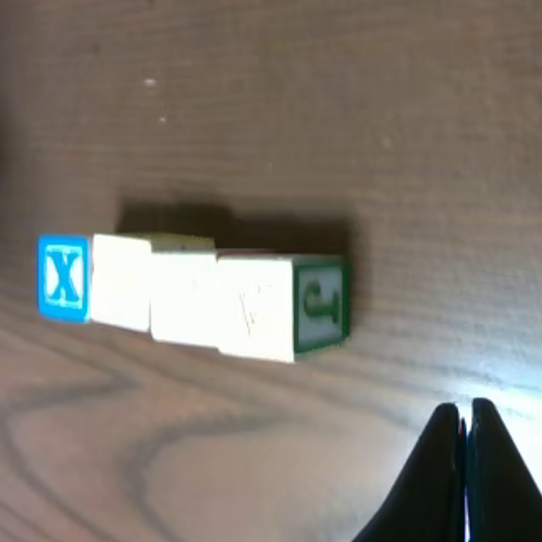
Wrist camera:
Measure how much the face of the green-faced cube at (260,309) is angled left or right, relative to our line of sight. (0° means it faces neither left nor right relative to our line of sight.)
left by 42°
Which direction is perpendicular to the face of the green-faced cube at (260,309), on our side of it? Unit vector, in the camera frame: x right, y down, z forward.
[-0.65, 0.07, -0.76]
